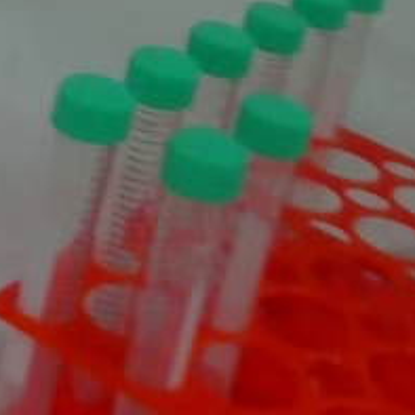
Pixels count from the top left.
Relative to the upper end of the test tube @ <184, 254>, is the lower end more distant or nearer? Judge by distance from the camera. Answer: more distant
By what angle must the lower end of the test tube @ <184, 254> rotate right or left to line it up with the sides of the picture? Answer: turn it 14° right
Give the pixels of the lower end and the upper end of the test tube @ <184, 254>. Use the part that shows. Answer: <153, 387> and <214, 129>
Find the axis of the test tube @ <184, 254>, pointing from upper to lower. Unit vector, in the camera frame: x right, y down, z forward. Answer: x=-0.21, y=0.84, z=0.51
